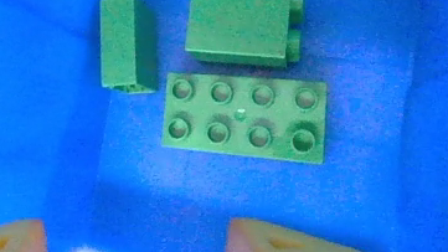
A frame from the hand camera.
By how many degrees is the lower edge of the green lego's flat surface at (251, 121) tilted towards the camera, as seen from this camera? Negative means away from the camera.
1
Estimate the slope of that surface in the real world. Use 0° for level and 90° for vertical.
1°
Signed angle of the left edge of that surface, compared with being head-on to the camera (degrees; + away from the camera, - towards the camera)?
5
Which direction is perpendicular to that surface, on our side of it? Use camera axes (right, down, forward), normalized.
(-0.14, -0.02, -0.99)
